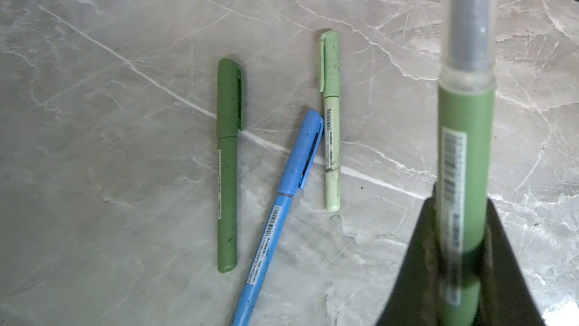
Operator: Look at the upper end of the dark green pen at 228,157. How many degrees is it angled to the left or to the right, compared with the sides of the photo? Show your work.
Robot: Ends: upper 230,58; lower 224,272
Result: 2° to the right.
